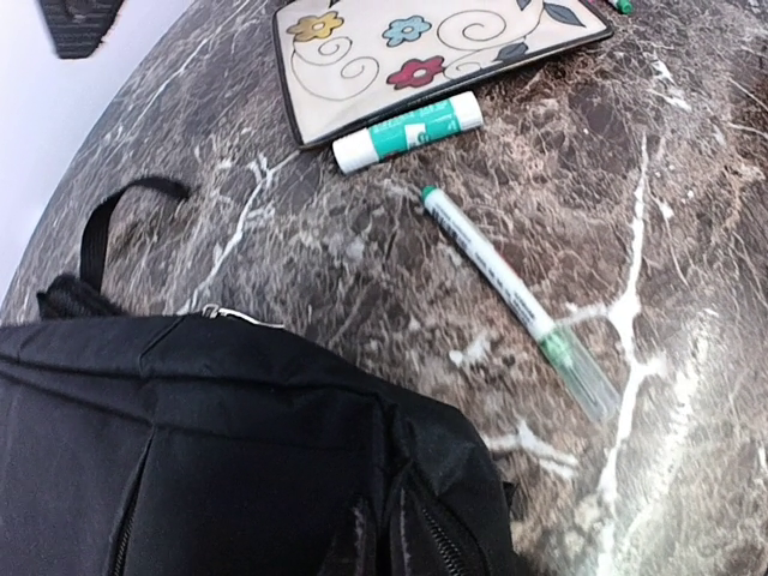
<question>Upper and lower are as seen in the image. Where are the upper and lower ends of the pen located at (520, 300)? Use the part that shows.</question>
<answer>(424, 189) and (610, 417)</answer>
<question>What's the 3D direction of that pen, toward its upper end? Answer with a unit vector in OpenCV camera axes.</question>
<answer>x=-0.53, y=-0.74, z=0.41</answer>
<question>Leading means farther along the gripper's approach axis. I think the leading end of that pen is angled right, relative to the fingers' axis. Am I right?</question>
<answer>no</answer>
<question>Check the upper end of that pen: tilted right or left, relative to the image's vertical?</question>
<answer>left</answer>
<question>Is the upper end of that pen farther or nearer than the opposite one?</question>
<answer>farther</answer>
